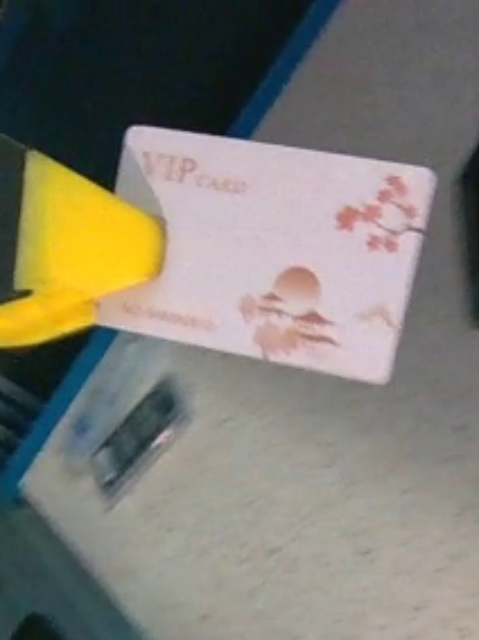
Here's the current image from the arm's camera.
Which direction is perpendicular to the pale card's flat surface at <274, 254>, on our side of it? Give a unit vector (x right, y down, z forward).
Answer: [-0.31, -0.14, -0.94]
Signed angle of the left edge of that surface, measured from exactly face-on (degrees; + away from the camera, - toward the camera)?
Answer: 16
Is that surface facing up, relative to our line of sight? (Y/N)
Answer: Y
